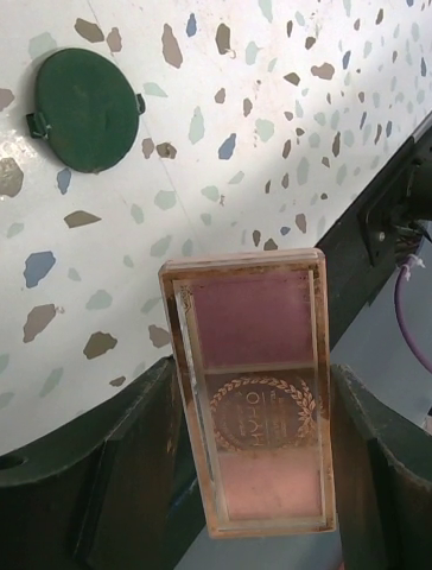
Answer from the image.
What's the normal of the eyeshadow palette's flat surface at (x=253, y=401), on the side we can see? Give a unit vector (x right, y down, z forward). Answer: (-0.11, 0.37, -0.92)
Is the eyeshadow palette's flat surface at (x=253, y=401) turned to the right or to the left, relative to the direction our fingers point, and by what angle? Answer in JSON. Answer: {"direction": "none", "degrees": 0}
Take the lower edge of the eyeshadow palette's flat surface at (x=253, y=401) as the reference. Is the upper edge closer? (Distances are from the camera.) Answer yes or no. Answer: yes
